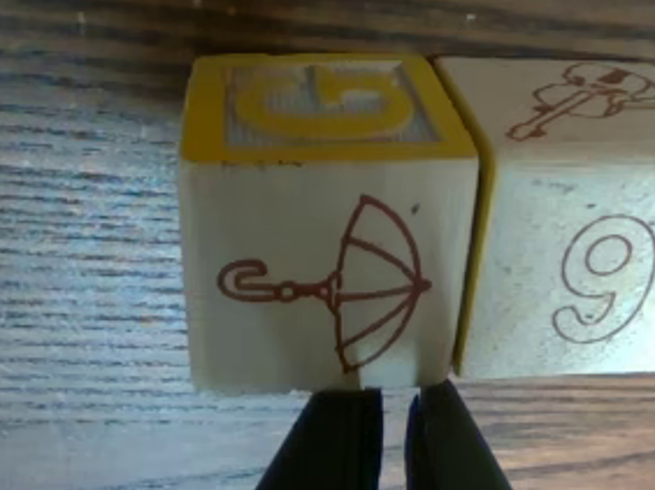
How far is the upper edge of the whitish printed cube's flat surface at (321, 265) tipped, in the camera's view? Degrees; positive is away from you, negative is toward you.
-33
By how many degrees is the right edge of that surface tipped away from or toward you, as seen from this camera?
3° away from me
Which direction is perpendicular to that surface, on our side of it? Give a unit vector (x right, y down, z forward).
(0.06, 0.53, -0.85)
